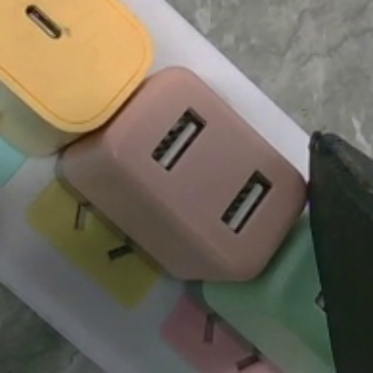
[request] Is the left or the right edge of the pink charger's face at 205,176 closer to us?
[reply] Left
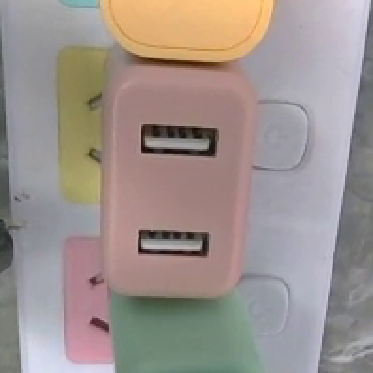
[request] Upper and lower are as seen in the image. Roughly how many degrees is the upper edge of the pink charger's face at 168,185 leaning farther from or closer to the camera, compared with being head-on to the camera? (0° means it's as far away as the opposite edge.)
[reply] 15 degrees closer
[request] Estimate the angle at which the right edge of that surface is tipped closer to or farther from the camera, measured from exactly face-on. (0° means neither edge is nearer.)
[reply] 2 degrees farther
